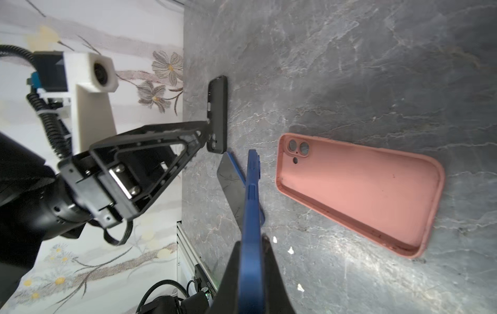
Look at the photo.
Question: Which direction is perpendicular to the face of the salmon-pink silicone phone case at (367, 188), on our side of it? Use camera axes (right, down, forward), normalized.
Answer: x=-0.81, y=0.04, z=-0.59

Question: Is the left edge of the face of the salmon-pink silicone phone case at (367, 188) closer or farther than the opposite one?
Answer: farther

